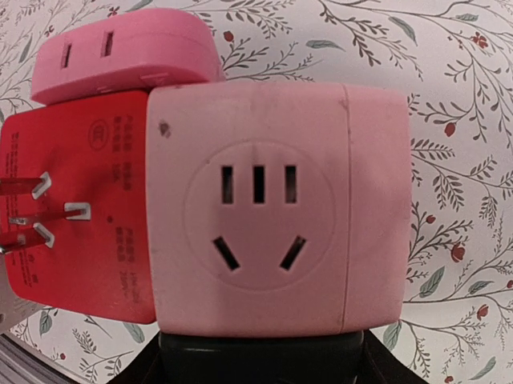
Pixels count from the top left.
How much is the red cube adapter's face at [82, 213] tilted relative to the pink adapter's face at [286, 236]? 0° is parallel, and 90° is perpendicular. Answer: 1 deg
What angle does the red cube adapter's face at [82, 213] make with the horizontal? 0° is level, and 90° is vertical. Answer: 6 deg
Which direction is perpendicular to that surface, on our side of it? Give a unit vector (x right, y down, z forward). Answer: x=-0.01, y=0.02, z=-1.00
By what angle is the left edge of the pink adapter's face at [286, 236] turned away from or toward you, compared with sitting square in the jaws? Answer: 0 deg
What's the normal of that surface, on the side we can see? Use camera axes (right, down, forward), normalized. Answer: x=-0.01, y=0.03, z=-1.00
